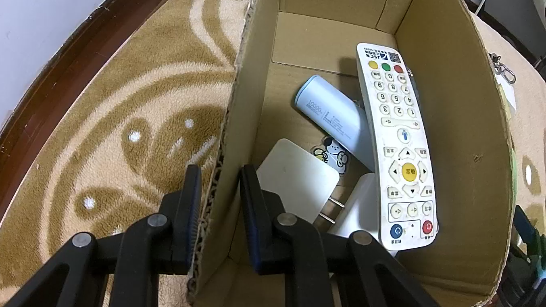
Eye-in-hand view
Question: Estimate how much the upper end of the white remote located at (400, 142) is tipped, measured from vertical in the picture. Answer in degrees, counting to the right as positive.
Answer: -8

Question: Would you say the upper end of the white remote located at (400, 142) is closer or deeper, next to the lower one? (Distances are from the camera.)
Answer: deeper

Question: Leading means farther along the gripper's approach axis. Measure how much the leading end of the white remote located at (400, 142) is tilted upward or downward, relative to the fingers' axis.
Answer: up by 44°

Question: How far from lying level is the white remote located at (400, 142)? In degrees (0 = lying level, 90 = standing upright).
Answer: 2°

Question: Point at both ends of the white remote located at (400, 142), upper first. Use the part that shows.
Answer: (374, 38) and (405, 249)

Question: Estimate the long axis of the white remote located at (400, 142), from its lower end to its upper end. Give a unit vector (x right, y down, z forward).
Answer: x=0.07, y=-0.93, z=0.36

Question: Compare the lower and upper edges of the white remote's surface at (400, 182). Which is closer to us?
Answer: lower

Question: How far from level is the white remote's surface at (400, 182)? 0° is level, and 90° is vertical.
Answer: 2°

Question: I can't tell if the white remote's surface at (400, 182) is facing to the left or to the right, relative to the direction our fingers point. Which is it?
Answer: left

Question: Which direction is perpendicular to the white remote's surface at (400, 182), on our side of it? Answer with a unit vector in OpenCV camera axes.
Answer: x=0.06, y=-0.32, z=-0.94

